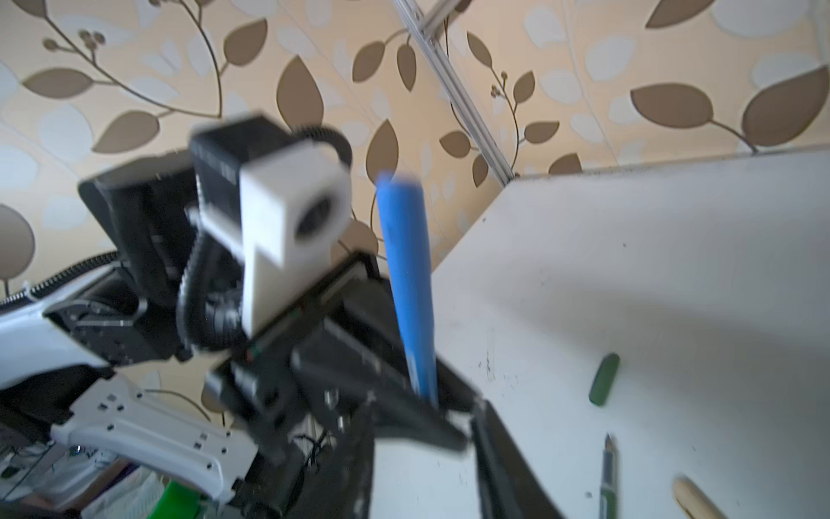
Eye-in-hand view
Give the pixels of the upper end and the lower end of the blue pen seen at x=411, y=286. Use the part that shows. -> x=397, y=173 and x=426, y=408
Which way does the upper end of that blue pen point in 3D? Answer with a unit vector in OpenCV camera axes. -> [-0.09, -0.80, -0.60]
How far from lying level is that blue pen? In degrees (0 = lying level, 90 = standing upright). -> 57 degrees
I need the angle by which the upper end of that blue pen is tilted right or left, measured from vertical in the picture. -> Left by 7 degrees
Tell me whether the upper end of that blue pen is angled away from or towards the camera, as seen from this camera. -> Towards the camera
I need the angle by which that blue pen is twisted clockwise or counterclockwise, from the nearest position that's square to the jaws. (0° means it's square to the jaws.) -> Counterclockwise by 4 degrees
